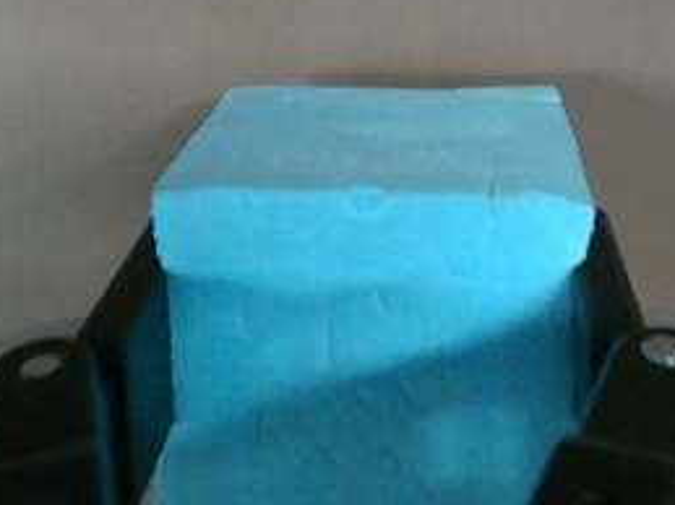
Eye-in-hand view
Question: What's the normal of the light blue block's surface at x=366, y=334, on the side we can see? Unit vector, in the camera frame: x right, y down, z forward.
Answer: x=-0.13, y=0.46, z=-0.88

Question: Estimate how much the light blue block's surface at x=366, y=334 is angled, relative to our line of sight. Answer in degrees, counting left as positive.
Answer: 7

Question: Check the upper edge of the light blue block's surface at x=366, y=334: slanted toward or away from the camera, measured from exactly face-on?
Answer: Toward.

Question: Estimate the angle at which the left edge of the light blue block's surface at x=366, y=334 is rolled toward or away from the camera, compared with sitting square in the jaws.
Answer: Away by 3 deg.

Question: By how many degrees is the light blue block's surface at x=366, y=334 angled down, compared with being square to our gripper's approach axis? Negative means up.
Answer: 1

